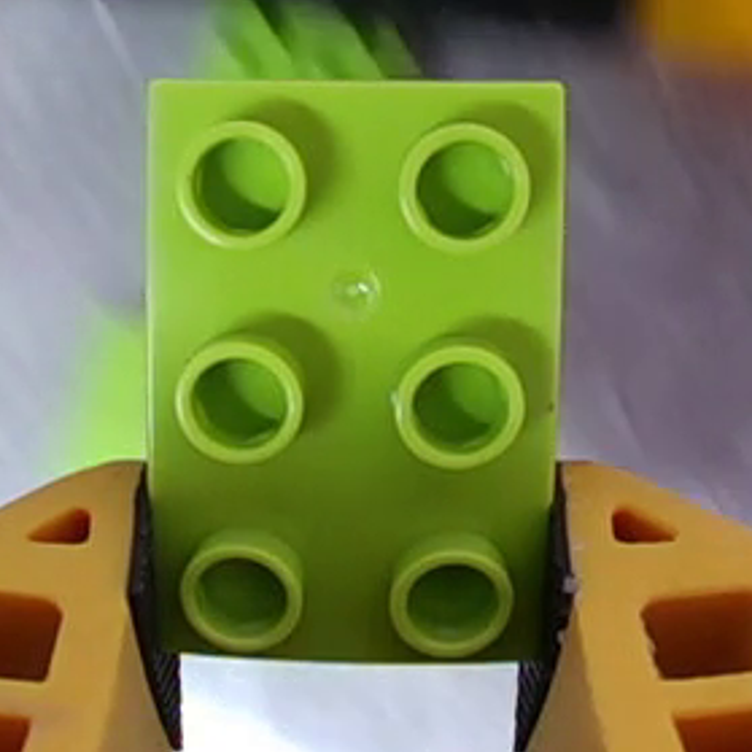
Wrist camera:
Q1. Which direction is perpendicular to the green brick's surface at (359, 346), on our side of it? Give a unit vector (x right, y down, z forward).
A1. [-0.01, 0.21, -0.98]

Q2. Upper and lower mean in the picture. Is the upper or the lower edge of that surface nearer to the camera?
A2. The upper edge.

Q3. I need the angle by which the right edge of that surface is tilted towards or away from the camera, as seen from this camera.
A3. 1 deg towards the camera.

